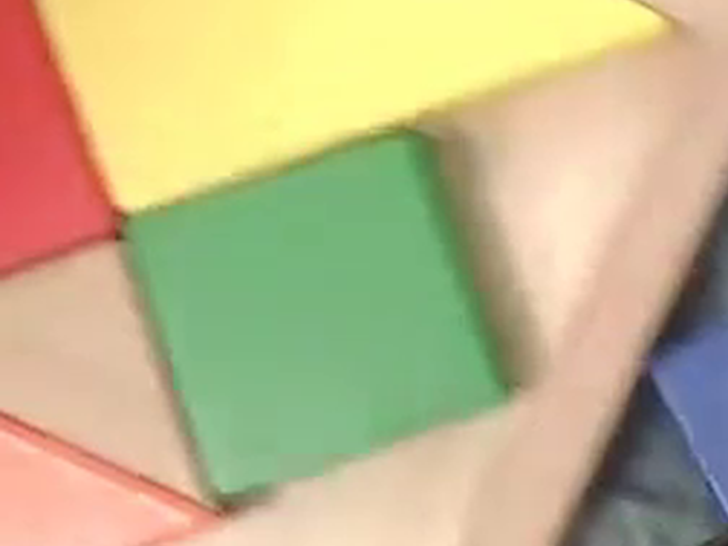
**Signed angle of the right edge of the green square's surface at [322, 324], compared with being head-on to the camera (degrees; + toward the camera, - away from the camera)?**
21

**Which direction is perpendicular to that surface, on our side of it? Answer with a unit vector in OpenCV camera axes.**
x=-0.33, y=-0.05, z=-0.94

